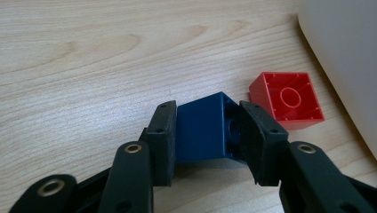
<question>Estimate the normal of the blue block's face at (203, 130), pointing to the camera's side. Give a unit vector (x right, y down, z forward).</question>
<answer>(-0.58, -0.32, -0.75)</answer>
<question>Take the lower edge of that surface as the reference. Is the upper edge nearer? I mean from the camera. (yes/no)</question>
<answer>no</answer>
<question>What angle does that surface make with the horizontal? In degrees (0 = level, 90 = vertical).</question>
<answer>44 degrees</answer>
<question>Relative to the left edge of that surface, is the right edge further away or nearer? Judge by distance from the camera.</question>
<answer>nearer</answer>
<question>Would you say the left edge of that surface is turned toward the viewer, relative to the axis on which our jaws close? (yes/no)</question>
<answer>no</answer>
